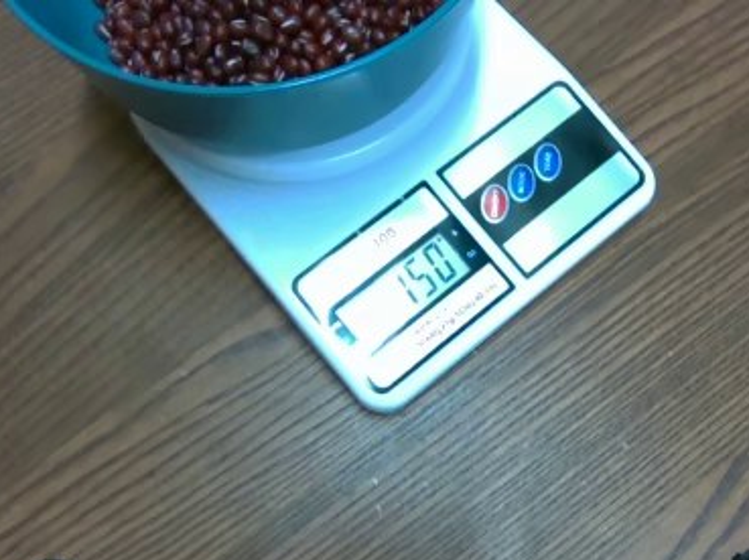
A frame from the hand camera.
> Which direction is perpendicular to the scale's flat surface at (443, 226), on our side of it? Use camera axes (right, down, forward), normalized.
(0.02, -0.28, -0.96)
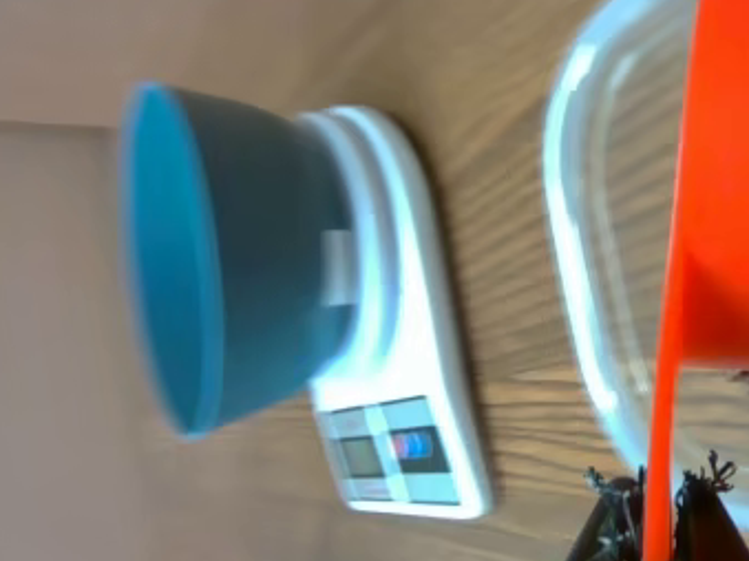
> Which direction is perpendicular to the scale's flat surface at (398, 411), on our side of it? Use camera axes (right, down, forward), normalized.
(-0.89, 0.19, -0.42)
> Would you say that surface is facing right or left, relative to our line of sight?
left
